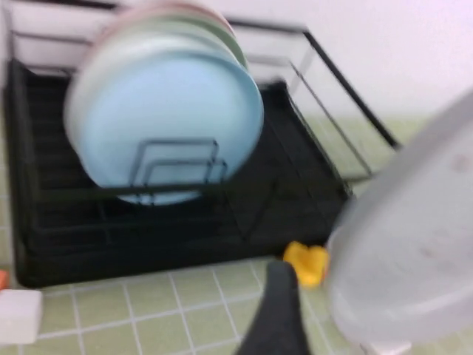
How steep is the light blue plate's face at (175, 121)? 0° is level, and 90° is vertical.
71°
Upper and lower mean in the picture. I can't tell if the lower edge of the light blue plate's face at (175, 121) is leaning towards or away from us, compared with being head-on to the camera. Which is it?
away from us
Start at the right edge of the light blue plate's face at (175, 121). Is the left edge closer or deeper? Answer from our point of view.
closer
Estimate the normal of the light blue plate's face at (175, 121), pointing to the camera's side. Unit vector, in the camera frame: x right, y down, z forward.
[0.40, 0.52, -0.75]
